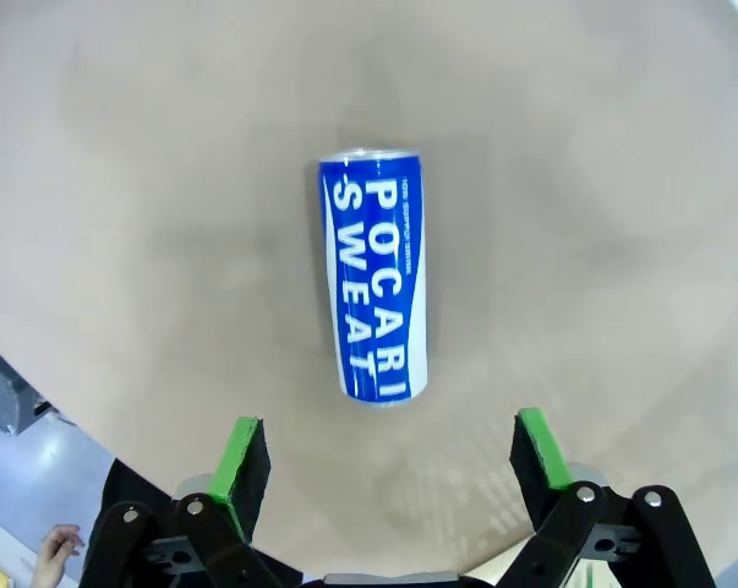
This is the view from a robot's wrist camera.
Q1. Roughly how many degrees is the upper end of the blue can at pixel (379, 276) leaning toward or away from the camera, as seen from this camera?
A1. toward by 22 degrees

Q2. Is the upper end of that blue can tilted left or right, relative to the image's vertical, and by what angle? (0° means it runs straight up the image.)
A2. left by 2 degrees

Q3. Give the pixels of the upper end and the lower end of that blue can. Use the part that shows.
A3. (374, 148) and (384, 403)

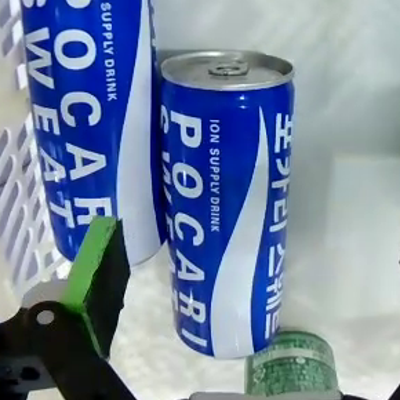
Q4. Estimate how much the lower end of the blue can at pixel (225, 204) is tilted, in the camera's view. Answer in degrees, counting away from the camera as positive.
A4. 34

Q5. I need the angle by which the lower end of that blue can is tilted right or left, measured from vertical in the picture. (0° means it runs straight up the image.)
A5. 0 degrees

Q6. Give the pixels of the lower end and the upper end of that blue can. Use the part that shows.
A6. (228, 357) and (226, 51)

